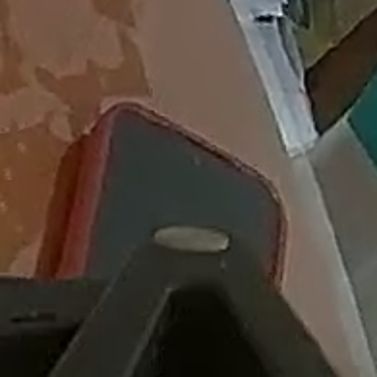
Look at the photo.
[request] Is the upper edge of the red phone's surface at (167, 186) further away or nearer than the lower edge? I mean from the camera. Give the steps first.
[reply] Normal (right, down, forward): [0.62, -0.46, -0.63]
Result: Further away.
